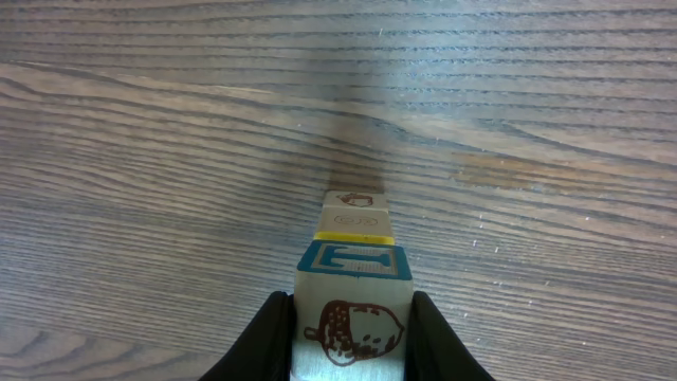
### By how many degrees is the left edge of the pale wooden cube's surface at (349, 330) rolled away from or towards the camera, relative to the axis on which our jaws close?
3 degrees away from the camera.

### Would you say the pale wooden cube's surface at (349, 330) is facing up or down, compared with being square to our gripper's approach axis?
Up.

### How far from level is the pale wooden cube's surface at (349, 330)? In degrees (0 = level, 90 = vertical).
18 degrees.

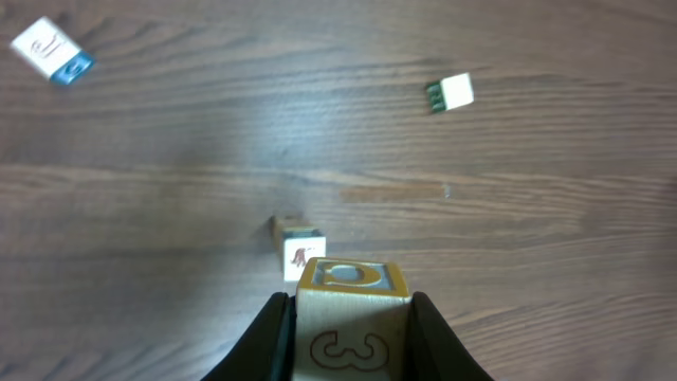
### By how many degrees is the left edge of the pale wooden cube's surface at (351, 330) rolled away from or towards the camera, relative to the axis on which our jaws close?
0 degrees.

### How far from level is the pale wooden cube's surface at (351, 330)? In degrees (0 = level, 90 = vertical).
17 degrees.

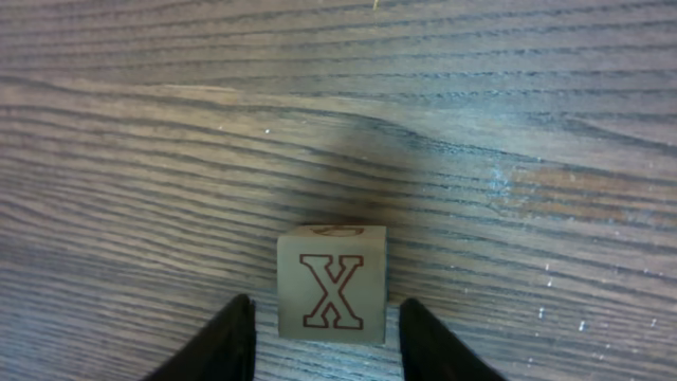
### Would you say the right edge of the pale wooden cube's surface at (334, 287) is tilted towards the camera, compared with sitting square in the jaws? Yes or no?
Yes.

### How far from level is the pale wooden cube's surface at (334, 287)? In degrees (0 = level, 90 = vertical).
2 degrees.

